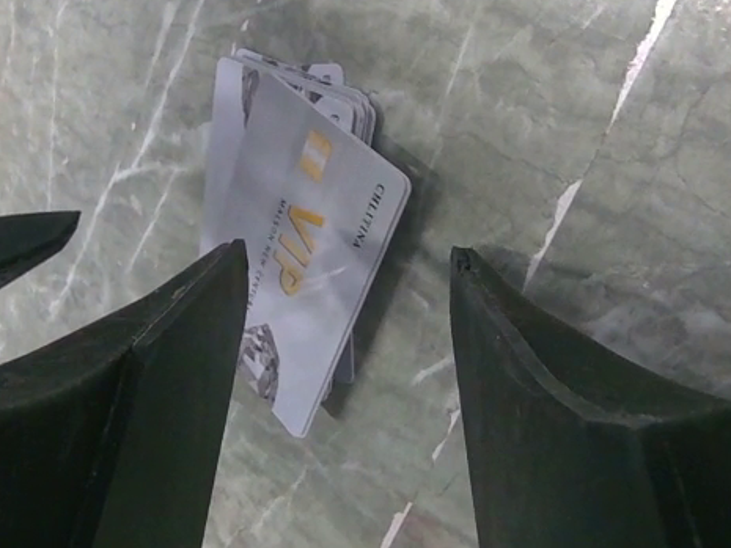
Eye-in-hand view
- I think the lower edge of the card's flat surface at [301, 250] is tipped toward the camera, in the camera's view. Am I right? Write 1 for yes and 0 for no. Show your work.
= Normal (right, down, forward): (-0.67, 0.23, -0.71)
Result: 0
